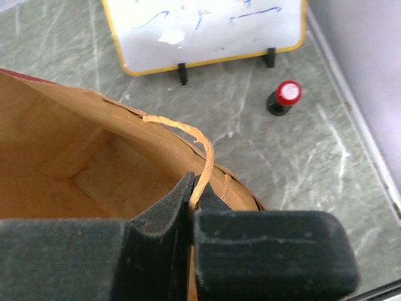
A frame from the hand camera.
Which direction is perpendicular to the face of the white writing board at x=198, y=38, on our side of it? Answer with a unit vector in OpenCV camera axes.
(0.00, 0.44, -0.90)
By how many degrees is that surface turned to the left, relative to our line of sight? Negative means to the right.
0
